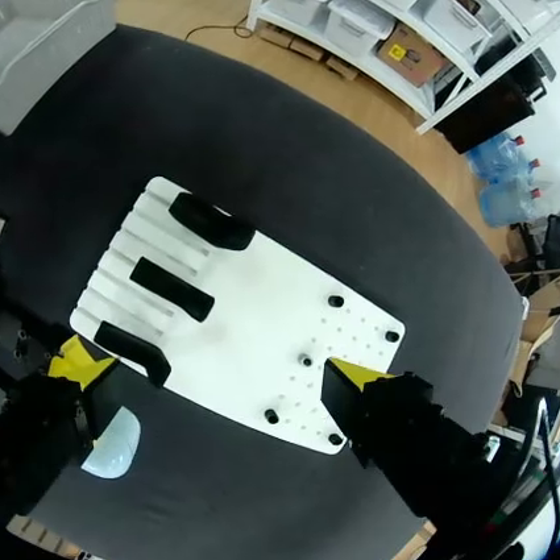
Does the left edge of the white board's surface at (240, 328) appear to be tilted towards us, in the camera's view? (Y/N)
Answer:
Y
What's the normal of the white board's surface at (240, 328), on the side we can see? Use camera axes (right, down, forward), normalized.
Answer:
[0.29, -0.04, -0.96]
